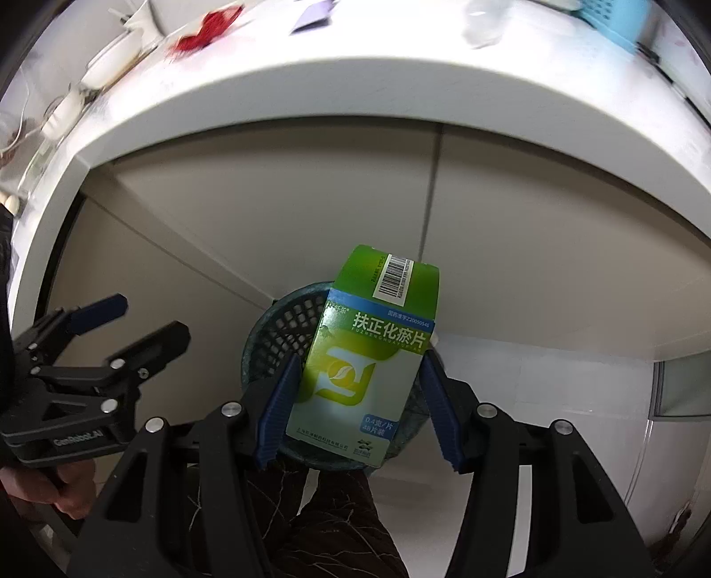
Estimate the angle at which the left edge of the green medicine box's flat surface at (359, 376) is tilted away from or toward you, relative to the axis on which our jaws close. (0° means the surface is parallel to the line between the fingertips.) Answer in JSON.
{"direction": "away", "degrees": 3}
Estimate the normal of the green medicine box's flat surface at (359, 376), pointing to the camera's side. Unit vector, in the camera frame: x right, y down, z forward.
[-0.08, -0.12, -0.99]
